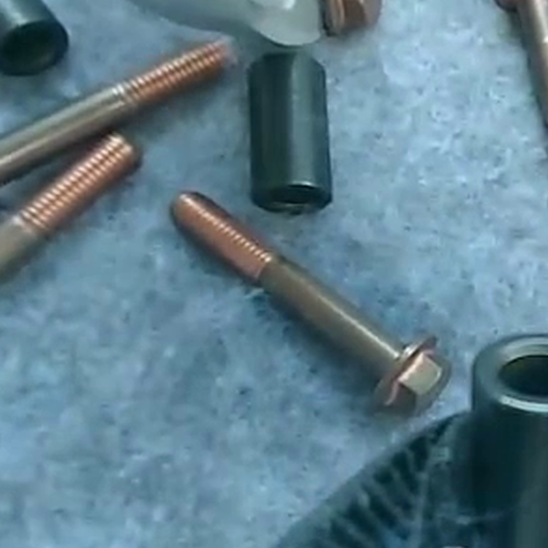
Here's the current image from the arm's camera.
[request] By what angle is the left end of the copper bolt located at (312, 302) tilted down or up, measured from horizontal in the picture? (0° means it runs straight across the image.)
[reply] 37 deg up
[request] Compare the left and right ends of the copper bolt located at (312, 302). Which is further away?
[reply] left
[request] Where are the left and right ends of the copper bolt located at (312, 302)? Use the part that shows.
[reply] (175, 199) and (436, 397)
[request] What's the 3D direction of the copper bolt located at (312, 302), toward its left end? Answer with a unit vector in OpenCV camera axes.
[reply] x=-0.71, y=-0.57, z=0.42
